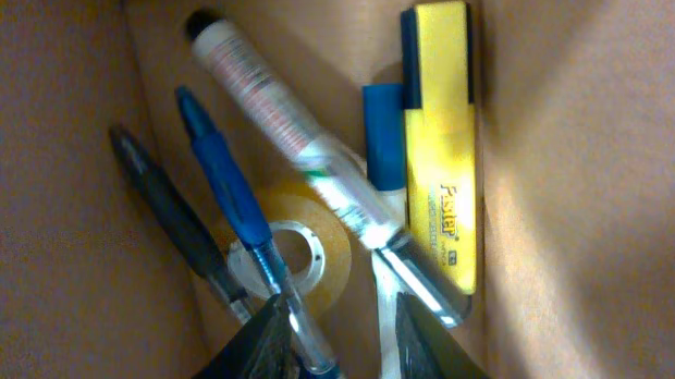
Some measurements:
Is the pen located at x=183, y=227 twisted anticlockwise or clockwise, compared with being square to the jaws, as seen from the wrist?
anticlockwise
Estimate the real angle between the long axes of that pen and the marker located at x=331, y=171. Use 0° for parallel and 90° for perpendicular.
12°
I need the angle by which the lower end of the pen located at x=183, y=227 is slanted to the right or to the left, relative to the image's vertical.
to the right by 35°
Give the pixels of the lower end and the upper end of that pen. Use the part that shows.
x=248, y=320 and x=112, y=126
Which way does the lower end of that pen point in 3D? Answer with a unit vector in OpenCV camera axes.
(0.49, 0.85, 0.22)
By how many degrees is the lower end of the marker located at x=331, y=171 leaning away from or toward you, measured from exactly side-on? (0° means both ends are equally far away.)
away from me by 5°
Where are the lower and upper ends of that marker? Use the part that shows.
x=460, y=322 and x=194, y=12
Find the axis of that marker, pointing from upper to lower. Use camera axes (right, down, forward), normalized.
(0.65, 0.75, 0.12)
